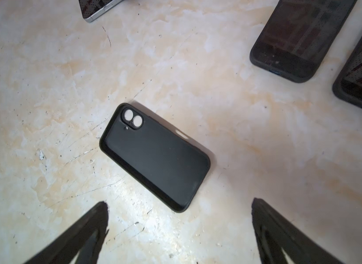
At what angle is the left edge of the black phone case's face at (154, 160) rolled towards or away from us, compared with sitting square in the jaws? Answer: away from us by 14°
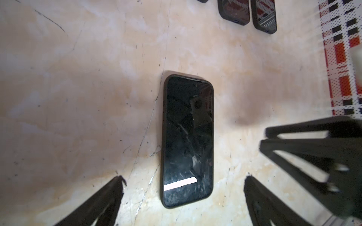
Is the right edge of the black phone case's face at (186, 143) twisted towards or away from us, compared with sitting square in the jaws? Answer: away from us
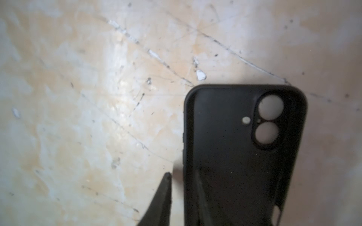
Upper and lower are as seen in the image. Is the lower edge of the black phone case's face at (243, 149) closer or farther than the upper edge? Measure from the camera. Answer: farther
